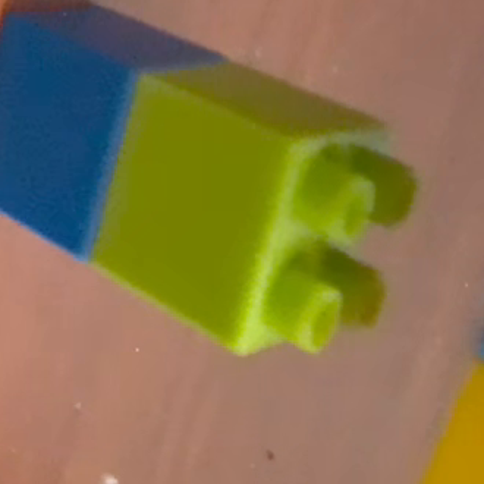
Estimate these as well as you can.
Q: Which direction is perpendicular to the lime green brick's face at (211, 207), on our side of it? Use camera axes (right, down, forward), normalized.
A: x=-0.15, y=0.32, z=-0.94
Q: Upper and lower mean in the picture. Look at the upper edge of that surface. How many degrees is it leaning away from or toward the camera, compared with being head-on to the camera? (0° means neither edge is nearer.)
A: 18° toward
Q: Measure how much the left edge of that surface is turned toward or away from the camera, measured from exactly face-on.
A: 9° away
